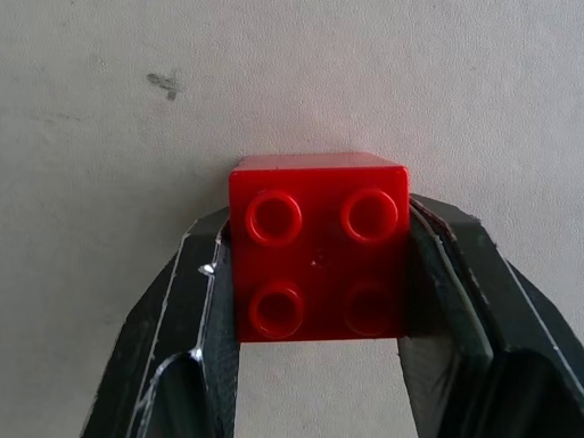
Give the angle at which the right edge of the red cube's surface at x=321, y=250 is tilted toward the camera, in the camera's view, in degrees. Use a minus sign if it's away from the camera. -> -4
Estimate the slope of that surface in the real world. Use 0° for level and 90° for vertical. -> 5 degrees.
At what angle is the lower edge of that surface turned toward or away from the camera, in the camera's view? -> Away from the camera by 12 degrees.
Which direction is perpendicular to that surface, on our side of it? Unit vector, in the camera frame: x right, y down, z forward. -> [0.01, 0.14, -0.99]
